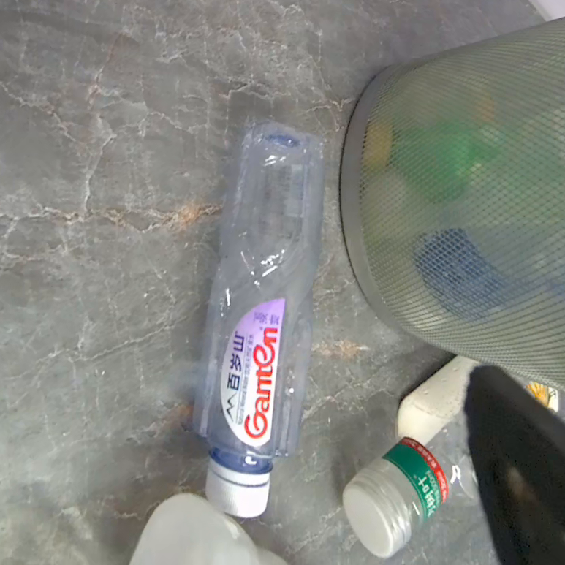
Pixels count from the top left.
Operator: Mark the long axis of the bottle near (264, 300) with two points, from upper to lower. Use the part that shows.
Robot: (284, 124) and (239, 517)
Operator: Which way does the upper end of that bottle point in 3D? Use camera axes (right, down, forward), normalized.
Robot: (0.14, -0.99, 0.07)
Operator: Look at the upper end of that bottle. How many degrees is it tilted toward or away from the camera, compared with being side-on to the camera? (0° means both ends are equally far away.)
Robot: Away by 2°
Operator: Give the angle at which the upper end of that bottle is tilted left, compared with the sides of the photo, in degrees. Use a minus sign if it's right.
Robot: -7
